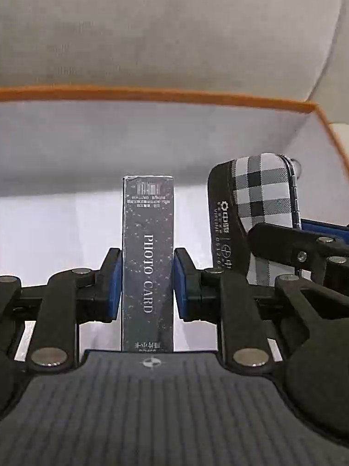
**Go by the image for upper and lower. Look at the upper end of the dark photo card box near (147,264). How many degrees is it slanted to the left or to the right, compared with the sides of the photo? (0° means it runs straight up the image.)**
0°

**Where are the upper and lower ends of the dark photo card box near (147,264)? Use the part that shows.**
(147,175) and (148,353)

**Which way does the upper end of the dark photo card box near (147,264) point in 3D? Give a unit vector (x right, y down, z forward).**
(-0.01, -1.00, -0.05)

